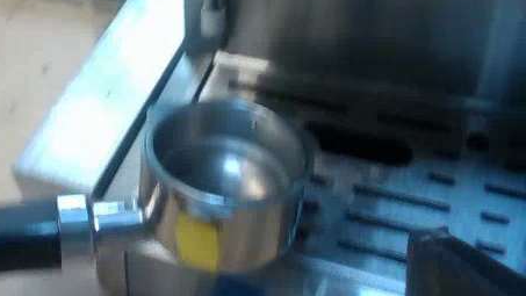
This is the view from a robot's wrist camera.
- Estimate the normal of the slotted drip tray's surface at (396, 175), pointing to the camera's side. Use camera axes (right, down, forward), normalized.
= [-0.02, -0.64, -0.77]
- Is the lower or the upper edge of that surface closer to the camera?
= lower
